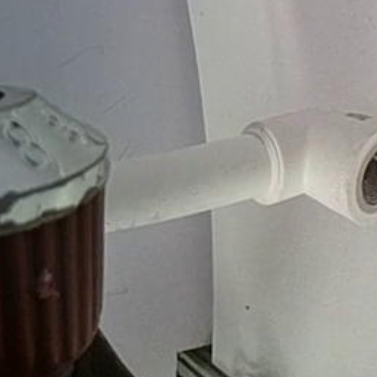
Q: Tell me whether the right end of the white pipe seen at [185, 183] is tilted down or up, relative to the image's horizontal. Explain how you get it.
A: Ends: right [269, 156]; left [101, 205]
Result: Up.
